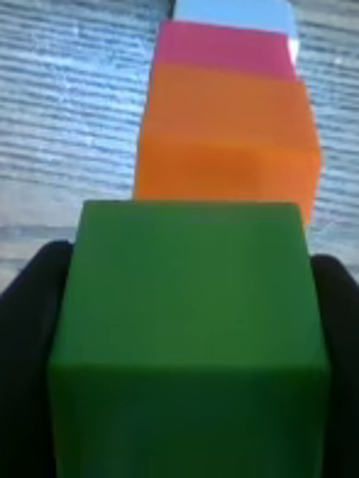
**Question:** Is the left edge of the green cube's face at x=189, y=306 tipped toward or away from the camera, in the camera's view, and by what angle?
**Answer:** 2° toward

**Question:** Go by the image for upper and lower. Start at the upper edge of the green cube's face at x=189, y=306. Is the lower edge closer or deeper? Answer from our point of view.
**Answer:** closer

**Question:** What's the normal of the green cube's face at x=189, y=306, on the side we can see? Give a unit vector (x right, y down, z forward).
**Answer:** x=0.02, y=-0.70, z=-0.71

